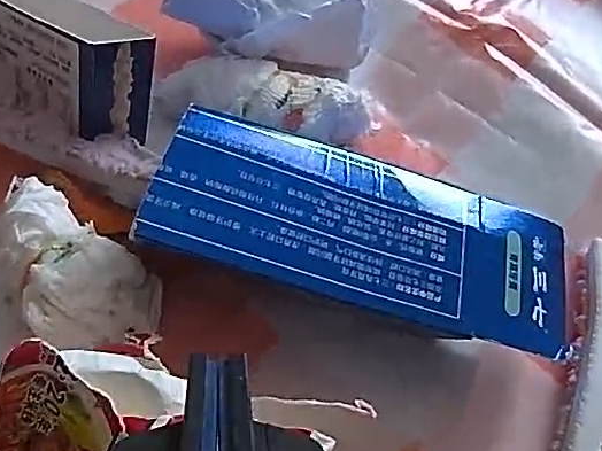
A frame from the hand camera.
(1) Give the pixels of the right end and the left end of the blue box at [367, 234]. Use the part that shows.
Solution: [580, 302] and [151, 166]
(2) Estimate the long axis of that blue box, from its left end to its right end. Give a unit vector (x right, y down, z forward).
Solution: x=0.94, y=0.29, z=0.19
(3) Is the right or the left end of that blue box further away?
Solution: Right
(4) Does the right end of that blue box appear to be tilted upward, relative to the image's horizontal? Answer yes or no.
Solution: No
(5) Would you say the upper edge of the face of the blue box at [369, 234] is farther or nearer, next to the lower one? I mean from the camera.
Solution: Farther
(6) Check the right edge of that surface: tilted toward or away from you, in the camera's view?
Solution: Away
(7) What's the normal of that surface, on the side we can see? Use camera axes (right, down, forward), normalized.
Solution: x=0.31, y=-0.45, z=-0.84
